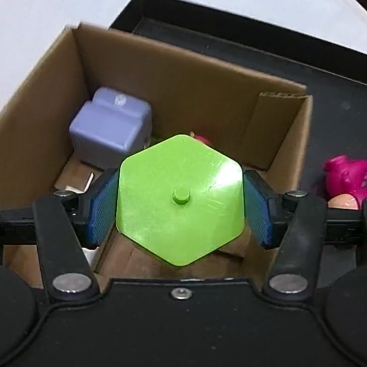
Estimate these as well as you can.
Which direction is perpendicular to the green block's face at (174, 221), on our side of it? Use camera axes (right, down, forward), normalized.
x=0.03, y=-0.33, z=-0.94
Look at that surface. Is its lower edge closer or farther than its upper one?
closer
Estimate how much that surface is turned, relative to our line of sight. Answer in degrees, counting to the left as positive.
-1
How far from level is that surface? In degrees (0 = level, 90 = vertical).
4°
